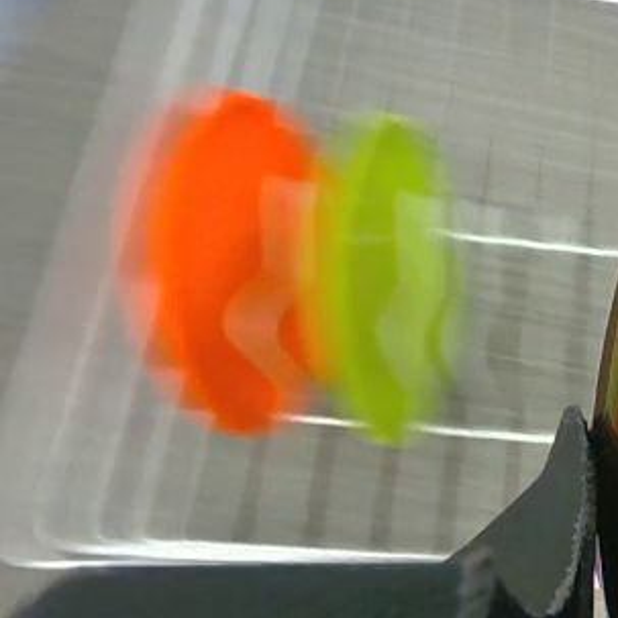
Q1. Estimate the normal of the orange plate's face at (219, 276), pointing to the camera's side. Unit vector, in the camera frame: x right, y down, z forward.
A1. (0.68, 0.09, -0.72)

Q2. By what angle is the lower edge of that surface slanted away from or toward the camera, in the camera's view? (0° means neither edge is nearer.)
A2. Away from the camera by 5 deg

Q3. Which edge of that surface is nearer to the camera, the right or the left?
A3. The left edge

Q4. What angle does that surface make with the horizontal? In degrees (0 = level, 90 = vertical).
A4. 59 deg

